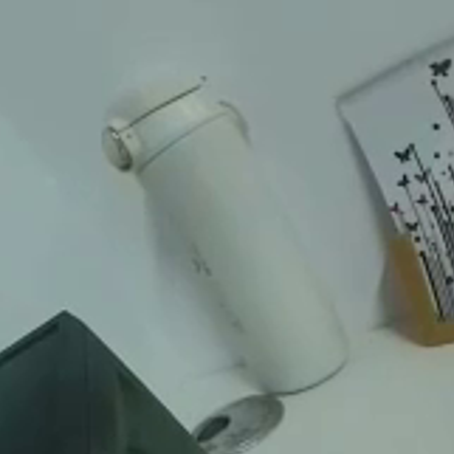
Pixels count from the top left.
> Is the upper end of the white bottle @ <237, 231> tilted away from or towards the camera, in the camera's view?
Towards
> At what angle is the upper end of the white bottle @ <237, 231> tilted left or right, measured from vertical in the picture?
29 degrees left
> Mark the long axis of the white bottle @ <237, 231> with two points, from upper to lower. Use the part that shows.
<144, 84> and <309, 385>
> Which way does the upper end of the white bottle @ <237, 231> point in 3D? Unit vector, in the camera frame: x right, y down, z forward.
(-0.48, -0.87, -0.13)
